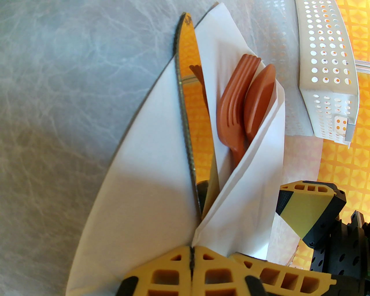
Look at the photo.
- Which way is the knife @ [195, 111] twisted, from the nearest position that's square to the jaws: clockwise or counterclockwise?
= Counterclockwise
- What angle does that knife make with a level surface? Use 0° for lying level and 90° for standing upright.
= 2°
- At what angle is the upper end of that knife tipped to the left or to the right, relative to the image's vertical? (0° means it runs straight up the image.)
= 8° to the left
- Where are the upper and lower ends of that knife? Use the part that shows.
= [180, 13] and [208, 213]
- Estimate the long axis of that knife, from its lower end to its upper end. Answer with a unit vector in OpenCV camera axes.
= x=-0.14, y=-0.95, z=-0.27
